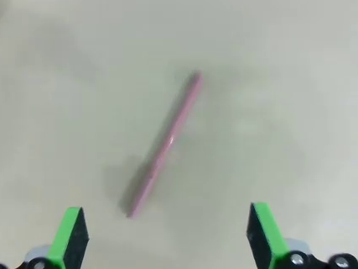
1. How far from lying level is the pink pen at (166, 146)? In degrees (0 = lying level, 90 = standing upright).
1 deg
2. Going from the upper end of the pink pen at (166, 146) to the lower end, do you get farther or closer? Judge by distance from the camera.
farther
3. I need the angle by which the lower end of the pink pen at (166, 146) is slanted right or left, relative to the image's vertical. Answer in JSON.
{"direction": "left", "degrees": 26}
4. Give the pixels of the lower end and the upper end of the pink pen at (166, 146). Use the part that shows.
(131, 217) and (202, 74)
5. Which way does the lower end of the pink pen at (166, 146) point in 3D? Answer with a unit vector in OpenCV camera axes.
[-0.44, 0.89, 0.09]
